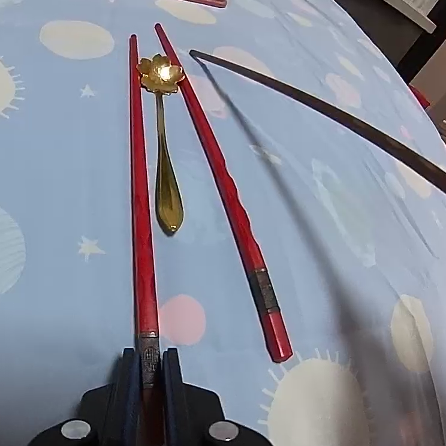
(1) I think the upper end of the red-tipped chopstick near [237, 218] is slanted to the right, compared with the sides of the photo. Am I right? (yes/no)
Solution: No.
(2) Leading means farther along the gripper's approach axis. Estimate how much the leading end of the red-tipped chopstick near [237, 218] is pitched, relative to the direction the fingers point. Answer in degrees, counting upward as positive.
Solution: 51
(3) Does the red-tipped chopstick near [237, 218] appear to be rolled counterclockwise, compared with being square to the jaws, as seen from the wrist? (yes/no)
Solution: Yes.
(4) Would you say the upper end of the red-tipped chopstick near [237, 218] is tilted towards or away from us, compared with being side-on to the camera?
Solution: Away.
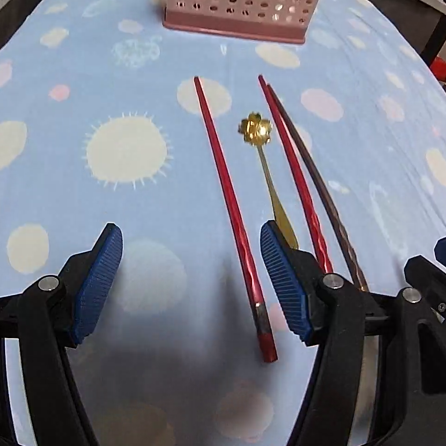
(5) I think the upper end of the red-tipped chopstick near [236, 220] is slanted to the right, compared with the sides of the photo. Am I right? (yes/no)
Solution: No.
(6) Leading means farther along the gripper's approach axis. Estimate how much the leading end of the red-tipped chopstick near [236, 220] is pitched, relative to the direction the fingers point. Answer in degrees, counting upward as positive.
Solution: 40
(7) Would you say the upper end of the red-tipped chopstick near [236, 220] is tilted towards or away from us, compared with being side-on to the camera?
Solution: Away.
